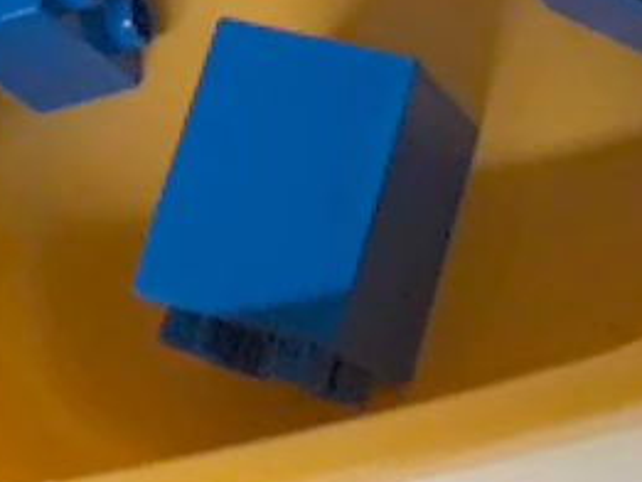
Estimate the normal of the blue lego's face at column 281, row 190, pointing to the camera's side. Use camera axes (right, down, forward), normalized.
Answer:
(-0.37, -0.25, -0.89)
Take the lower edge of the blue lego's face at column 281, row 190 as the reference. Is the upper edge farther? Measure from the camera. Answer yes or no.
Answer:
Yes.
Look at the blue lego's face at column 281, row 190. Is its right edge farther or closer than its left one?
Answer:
Closer.
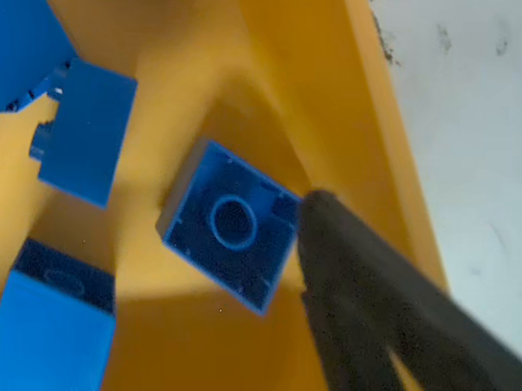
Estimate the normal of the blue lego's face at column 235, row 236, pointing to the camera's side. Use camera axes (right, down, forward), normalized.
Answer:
(0.24, 0.07, -0.97)
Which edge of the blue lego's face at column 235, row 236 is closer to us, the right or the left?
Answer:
The left edge.
